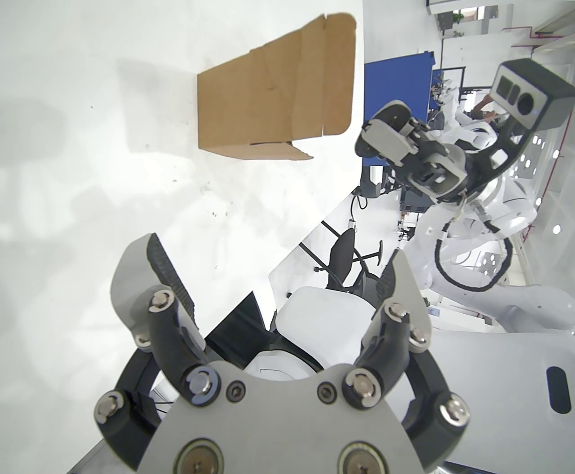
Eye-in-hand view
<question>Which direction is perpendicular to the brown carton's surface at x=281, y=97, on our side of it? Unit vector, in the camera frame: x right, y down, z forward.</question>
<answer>[-0.53, 0.18, -0.83]</answer>
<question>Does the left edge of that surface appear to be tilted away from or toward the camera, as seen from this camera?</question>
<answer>away</answer>
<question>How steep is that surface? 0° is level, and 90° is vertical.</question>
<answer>89 degrees</answer>
